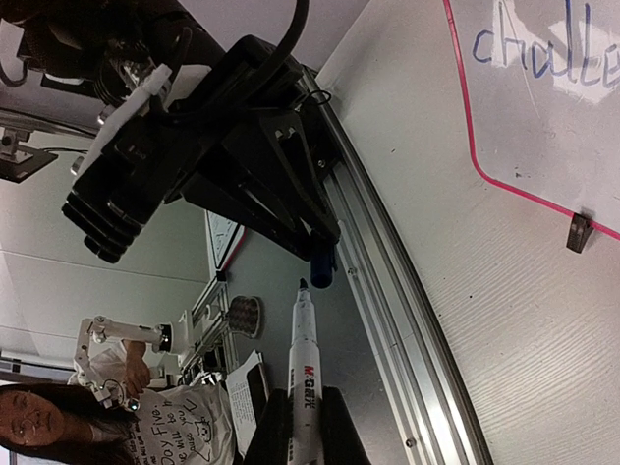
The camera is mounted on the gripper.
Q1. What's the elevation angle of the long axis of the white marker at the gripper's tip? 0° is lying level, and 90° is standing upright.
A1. 22°.

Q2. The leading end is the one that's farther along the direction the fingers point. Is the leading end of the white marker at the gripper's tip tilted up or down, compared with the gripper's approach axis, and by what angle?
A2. 4° up.

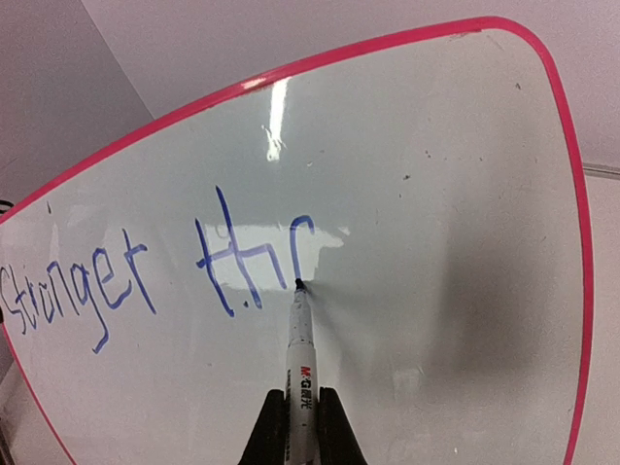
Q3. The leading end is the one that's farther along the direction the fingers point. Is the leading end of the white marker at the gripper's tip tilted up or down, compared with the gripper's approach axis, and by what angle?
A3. 5° down.

